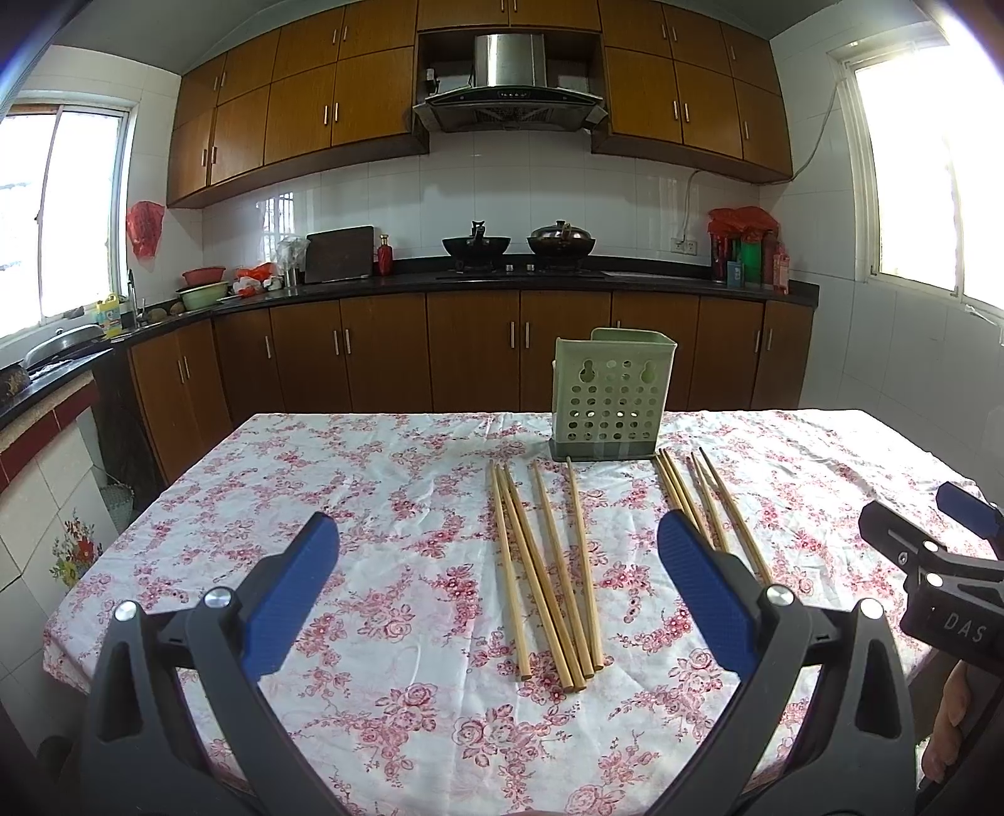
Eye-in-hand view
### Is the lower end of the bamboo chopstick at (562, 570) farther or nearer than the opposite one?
nearer

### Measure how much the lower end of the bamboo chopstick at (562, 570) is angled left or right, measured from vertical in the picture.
14 degrees right

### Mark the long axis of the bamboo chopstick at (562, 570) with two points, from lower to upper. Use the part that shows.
(589, 678) and (534, 461)

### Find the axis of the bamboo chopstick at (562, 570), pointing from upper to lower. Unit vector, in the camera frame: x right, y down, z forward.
(0.06, 0.38, -0.92)

